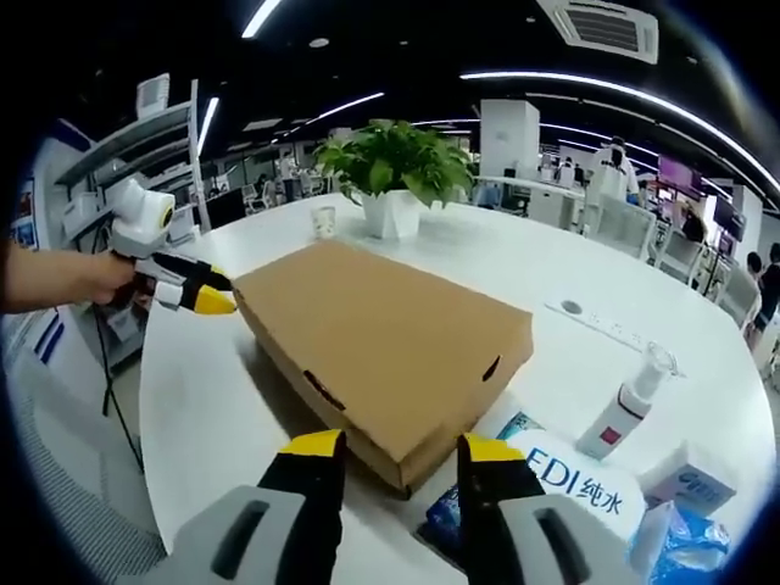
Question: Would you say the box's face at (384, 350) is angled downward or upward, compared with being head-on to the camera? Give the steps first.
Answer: Normal (right, down, forward): x=-0.07, y=-0.86, z=-0.50
Result: Upward

